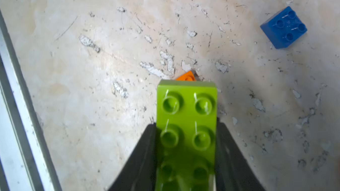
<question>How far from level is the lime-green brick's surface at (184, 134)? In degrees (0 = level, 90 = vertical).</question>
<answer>4°</answer>
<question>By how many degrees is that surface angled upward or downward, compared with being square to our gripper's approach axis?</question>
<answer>31° upward</answer>
